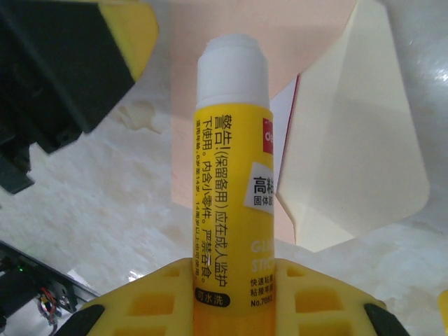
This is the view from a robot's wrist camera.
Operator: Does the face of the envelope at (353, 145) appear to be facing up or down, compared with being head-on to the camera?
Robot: Down
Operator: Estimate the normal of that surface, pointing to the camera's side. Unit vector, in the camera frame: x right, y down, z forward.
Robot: [-0.41, 0.39, -0.82]
